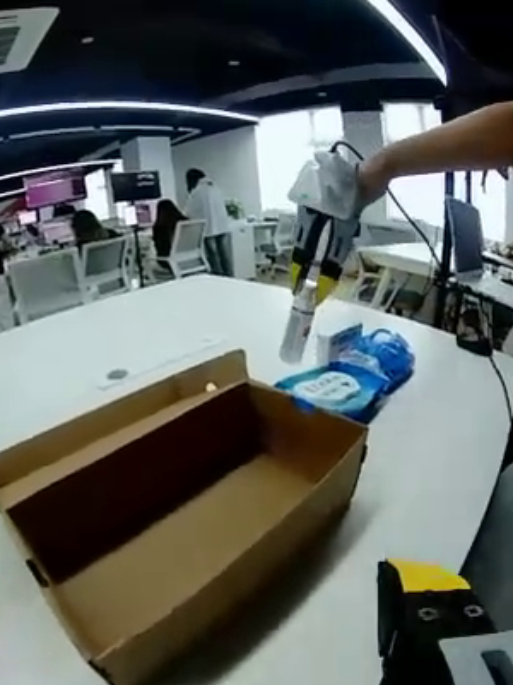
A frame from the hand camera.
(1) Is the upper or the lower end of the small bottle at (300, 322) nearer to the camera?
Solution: the upper end
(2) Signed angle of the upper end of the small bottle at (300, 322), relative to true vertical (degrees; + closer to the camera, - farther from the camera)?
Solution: -2
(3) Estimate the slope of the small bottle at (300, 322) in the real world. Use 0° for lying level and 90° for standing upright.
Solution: 77°
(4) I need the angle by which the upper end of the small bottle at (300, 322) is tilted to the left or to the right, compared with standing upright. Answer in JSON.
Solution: {"direction": "right", "degrees": 13}
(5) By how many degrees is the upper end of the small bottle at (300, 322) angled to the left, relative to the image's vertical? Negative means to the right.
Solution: -15
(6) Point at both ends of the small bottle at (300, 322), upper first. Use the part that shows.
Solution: (310, 282) and (288, 362)
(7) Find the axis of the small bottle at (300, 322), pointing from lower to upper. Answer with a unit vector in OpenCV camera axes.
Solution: x=0.22, y=-0.90, z=-0.37
